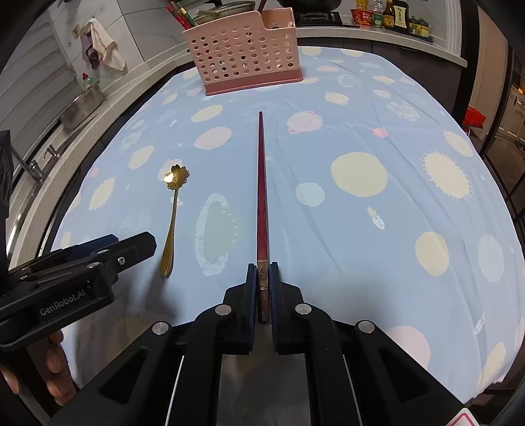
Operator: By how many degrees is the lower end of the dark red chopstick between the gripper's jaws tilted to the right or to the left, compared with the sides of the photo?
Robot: 1 degree right
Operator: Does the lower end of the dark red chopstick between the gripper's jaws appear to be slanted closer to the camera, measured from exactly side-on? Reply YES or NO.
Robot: YES
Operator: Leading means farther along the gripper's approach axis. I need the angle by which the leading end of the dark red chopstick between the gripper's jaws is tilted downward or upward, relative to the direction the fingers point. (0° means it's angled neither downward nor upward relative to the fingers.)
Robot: 41 degrees up
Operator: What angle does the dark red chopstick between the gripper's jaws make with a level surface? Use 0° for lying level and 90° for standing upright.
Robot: 2 degrees
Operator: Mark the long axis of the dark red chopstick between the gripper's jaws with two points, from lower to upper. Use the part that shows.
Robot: (263, 323) and (261, 111)
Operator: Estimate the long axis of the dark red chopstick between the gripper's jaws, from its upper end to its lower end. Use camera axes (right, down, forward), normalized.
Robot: x=0.01, y=0.81, z=-0.59
